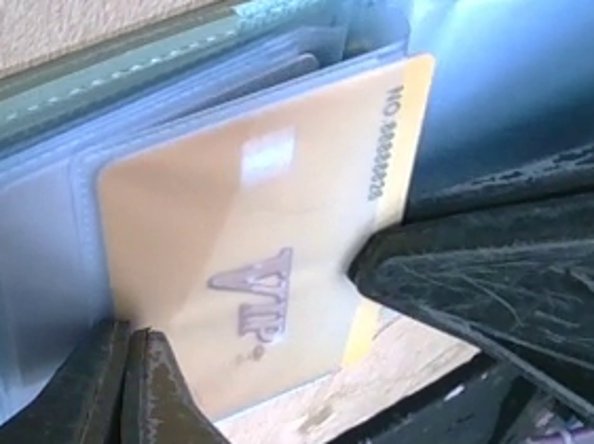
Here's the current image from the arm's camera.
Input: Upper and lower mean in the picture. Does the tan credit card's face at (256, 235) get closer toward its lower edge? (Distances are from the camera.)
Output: Nope
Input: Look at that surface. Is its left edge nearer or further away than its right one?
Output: Nearer
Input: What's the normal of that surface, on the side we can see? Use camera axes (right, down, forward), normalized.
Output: [0.51, 0.66, -0.55]
